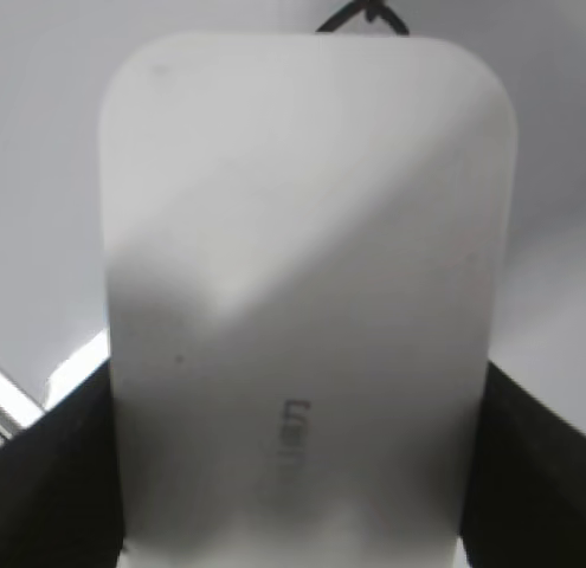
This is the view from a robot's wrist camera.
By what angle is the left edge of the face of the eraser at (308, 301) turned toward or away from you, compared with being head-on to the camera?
2° toward me
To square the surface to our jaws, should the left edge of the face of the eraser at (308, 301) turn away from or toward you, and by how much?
Turn it 1° toward me
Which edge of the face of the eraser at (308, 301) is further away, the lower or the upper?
The lower edge
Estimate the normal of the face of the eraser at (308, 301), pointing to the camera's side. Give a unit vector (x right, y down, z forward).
(0.01, 0.28, -0.96)
